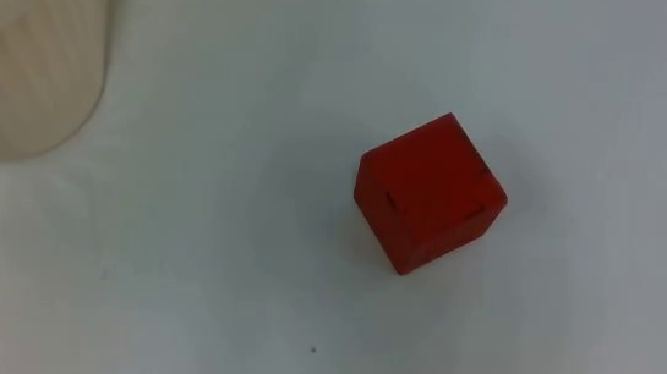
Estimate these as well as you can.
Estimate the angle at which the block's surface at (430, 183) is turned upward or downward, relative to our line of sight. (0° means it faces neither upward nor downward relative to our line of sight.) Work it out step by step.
Normal (right, down, forward): (0.05, -0.38, -0.92)
Result: up by 23°
